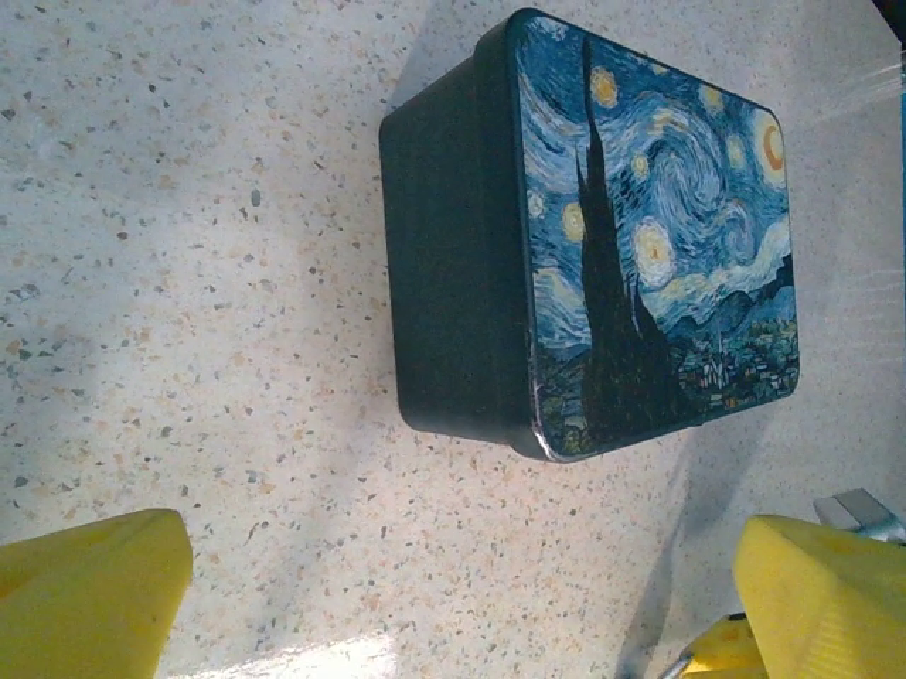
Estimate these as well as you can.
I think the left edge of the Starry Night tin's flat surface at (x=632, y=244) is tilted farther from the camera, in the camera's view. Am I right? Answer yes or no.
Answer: No.
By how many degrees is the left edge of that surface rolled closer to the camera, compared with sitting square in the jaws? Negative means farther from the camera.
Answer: 38
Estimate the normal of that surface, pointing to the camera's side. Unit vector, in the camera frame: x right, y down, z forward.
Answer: (0.60, -0.04, -0.80)
